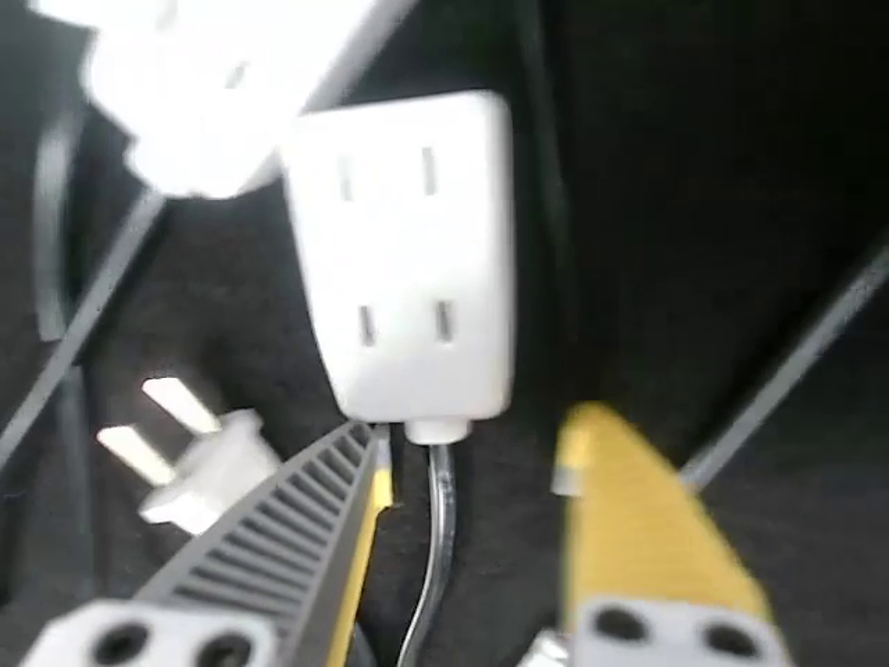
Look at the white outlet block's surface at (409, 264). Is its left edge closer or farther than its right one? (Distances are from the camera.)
farther
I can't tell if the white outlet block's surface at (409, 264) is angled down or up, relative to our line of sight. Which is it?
down
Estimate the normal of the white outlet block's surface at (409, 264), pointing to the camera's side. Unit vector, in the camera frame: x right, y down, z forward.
(-0.19, 0.40, -0.90)
